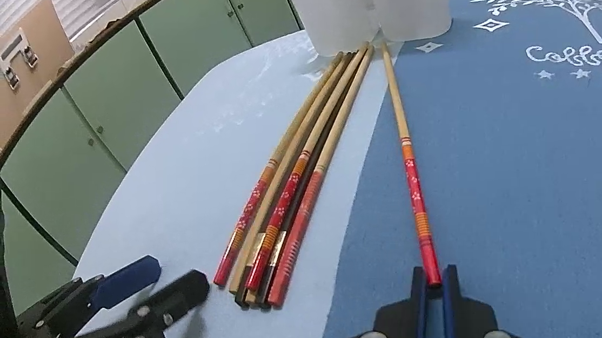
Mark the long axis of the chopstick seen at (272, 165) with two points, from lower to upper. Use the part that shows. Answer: (217, 285) and (341, 52)
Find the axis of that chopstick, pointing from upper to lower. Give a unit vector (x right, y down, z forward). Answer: (-0.36, 0.74, -0.57)
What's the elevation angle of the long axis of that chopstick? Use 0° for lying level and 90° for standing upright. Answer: 1°.
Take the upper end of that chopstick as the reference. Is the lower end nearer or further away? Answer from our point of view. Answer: Nearer.
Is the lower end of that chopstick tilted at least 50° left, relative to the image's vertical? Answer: No.
